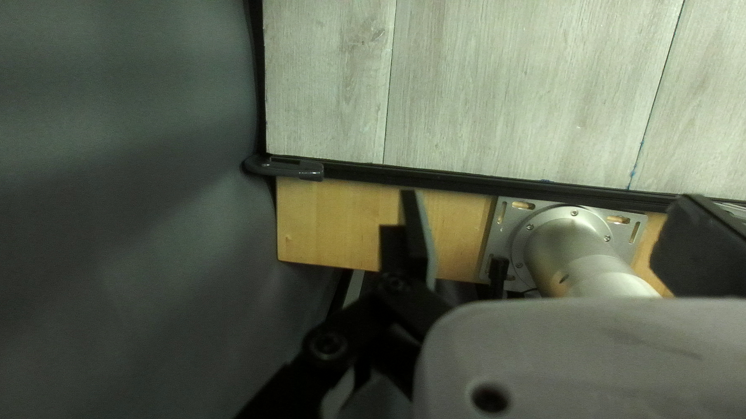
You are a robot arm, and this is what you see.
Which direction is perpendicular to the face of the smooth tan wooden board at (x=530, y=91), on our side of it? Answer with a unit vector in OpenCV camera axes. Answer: x=-0.11, y=0.34, z=-0.93
